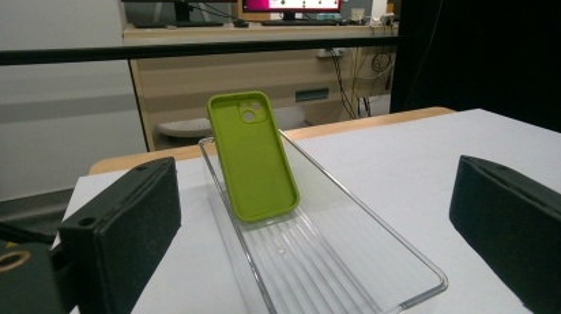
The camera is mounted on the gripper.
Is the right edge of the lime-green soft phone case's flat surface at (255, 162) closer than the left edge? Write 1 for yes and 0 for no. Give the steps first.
Normal (right, down, forward): (0.24, -0.34, -0.91)
Result: 0
